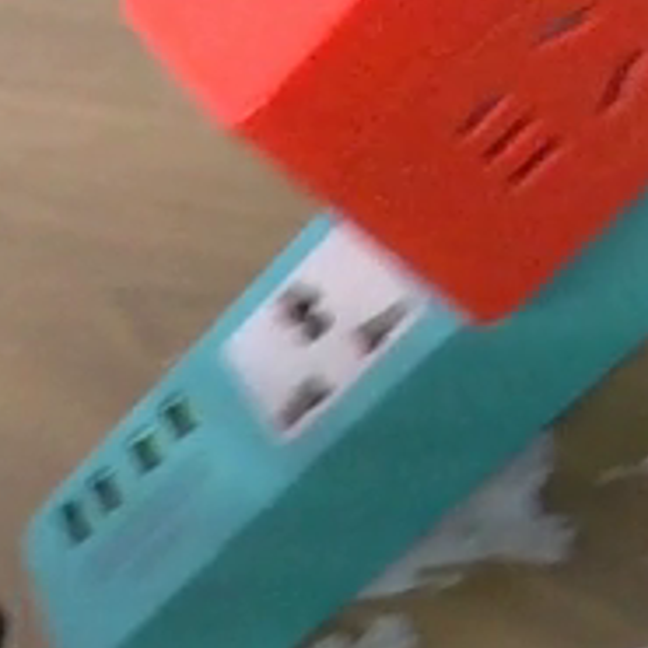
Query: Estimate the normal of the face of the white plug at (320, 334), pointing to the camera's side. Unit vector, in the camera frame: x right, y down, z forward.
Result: x=-0.63, y=-0.46, z=-0.63
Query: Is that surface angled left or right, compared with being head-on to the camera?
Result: Left.
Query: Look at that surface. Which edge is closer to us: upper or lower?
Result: The lower edge.
